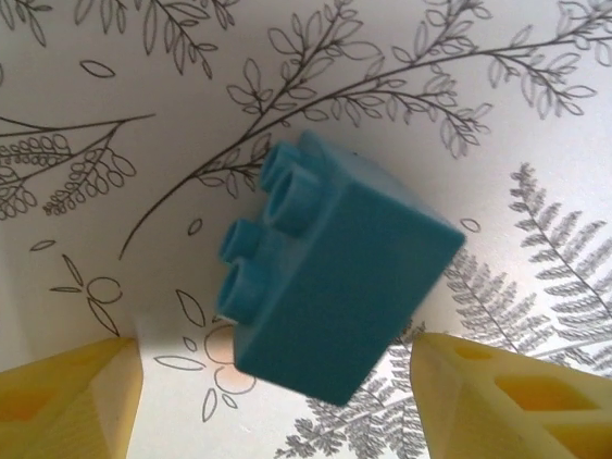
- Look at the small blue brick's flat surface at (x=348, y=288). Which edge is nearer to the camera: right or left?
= left
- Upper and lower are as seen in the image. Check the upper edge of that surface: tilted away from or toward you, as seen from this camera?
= toward
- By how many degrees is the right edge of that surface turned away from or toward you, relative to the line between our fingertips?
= away by 4°
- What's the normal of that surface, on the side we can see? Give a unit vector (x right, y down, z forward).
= x=0.14, y=0.41, z=-0.90
